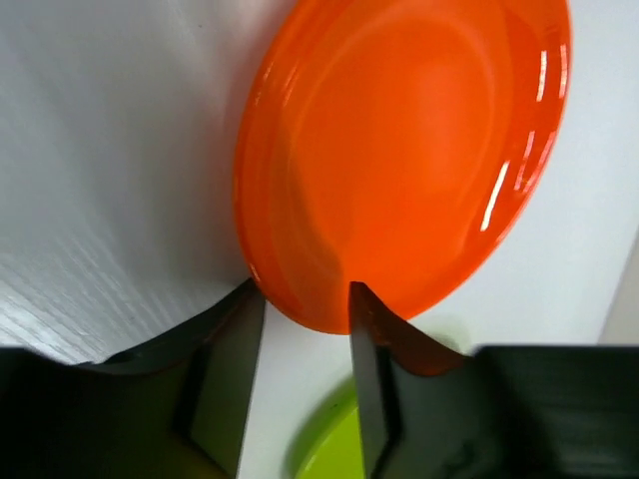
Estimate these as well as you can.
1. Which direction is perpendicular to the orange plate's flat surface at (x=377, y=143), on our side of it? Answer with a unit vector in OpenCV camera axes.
(0.52, 0.43, -0.74)
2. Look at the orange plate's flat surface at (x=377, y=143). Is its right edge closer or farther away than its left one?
farther away
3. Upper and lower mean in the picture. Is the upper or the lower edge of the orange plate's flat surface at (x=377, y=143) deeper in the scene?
lower
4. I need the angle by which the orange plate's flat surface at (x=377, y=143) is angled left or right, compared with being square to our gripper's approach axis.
34° right
